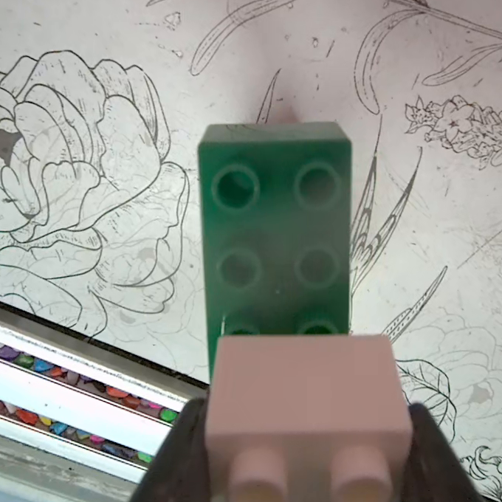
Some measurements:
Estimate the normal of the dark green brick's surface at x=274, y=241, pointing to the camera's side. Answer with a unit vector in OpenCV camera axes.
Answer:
(0.00, 0.38, -0.92)
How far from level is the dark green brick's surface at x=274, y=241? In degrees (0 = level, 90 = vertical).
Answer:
3°.
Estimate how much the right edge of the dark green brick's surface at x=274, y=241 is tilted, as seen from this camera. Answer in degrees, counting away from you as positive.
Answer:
3
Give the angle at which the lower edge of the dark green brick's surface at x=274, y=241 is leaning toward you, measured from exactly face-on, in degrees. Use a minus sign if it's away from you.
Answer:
-22
